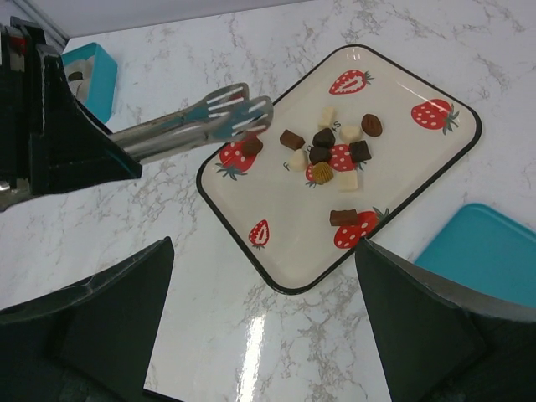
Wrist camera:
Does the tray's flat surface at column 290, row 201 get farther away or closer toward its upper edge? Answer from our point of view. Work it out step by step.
Normal (right, down, forward): x=-0.30, y=-0.38, z=-0.88
Result: farther away
